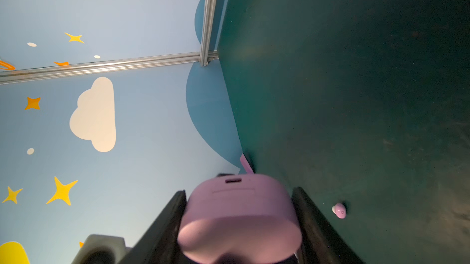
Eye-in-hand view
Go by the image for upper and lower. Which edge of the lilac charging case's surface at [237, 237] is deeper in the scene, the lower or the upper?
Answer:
The lower edge
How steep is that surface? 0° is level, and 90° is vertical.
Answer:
70°
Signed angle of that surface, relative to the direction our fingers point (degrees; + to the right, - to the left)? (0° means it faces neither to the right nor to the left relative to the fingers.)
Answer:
-1
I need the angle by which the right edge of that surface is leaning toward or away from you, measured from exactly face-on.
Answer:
2° away from me
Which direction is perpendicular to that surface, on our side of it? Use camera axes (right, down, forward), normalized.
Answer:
[0.01, 0.57, -0.82]
